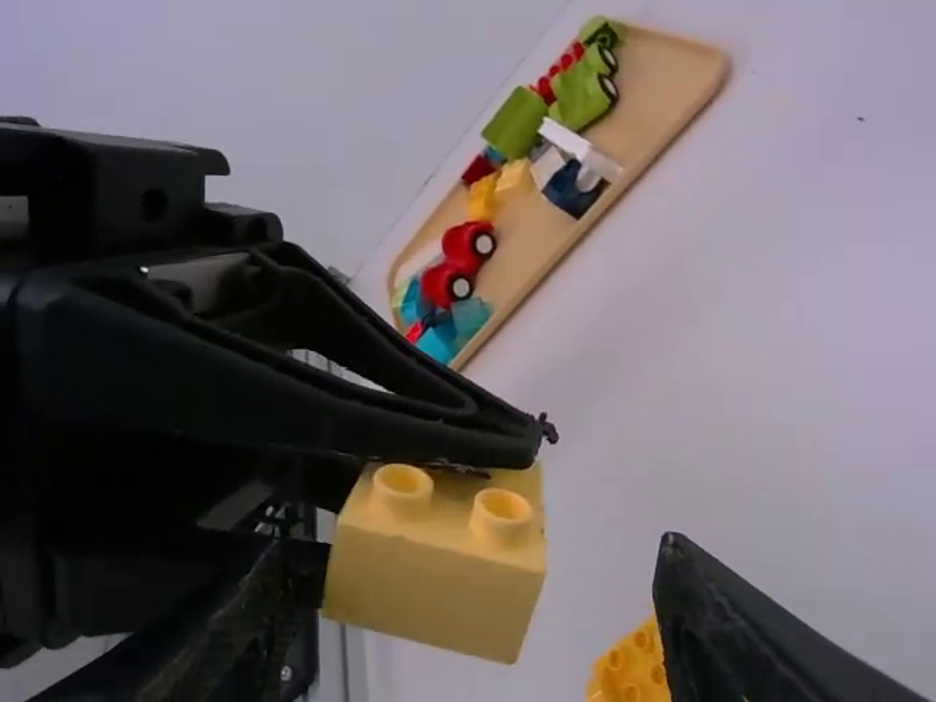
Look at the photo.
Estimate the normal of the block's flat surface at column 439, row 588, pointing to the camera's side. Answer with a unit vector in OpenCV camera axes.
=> (-0.12, 0.26, -0.96)
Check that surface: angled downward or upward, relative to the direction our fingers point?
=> up
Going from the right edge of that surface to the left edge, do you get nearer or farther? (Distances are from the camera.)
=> farther
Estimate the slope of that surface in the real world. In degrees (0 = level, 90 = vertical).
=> 61°
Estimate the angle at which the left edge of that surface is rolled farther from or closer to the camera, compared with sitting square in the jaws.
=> 6° farther
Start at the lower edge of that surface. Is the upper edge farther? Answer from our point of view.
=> no
